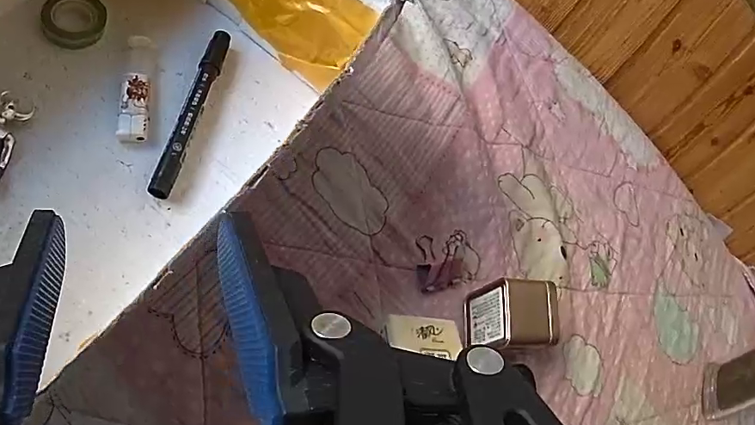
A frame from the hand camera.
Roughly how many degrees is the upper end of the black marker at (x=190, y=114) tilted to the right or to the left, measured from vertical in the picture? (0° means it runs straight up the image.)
22° right
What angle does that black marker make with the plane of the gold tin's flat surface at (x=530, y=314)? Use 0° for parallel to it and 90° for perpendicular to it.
1°
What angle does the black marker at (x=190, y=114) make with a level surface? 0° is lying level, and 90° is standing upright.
1°
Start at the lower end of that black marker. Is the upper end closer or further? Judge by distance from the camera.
further
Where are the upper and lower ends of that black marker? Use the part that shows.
(x=224, y=30) and (x=155, y=198)
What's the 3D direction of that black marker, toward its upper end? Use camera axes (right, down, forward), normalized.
[0.14, -0.87, 0.47]
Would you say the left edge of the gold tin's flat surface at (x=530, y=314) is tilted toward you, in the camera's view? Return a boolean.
true
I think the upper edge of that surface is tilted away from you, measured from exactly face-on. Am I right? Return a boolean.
true
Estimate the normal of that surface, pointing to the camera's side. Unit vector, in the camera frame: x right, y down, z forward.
[0.47, -0.38, -0.80]
